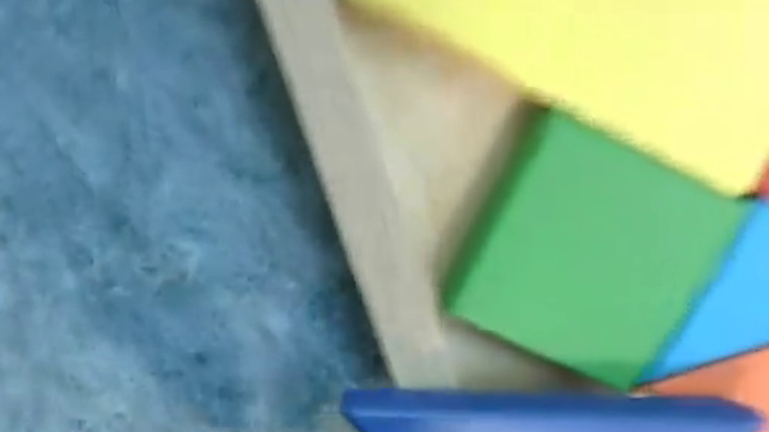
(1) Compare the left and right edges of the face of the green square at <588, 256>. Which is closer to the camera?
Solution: the left edge
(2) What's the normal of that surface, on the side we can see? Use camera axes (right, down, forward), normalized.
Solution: [0.13, 0.13, -0.98]
